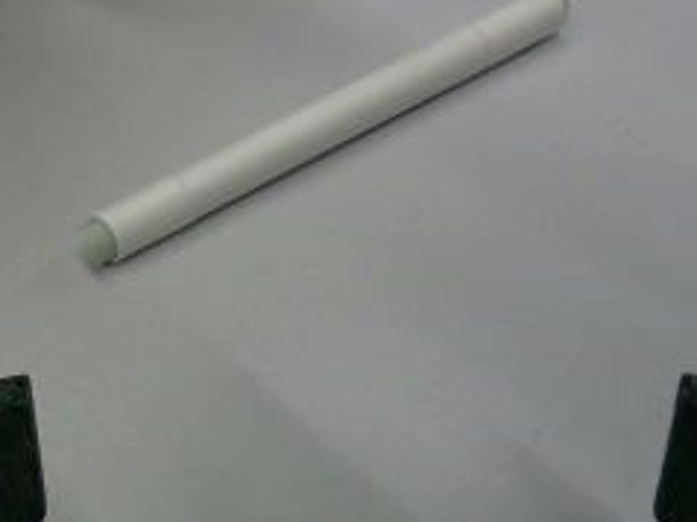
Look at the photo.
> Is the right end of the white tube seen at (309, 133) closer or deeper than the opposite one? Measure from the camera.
deeper
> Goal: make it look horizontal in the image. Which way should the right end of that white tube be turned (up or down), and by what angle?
turn it down by 27°
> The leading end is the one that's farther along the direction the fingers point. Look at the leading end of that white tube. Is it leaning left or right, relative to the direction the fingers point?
right
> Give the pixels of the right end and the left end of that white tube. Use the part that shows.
(567, 4) and (82, 248)
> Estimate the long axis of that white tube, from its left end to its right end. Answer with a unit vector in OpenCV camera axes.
x=0.84, y=-0.45, z=0.29
